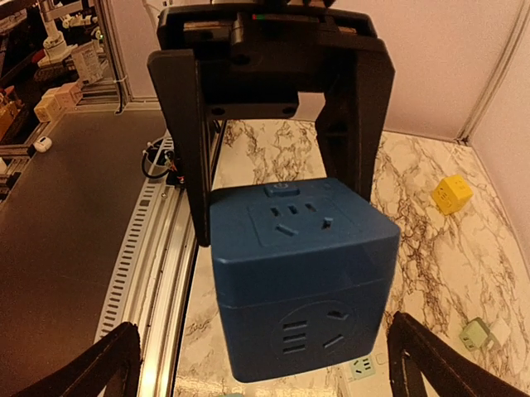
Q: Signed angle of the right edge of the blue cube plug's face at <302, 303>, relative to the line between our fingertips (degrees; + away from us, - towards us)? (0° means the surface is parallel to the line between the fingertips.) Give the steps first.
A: Normal (right, down, forward): x=0.19, y=0.33, z=-0.93
Line between the fingertips: x=1.00, y=-0.01, z=0.02
Result: 9
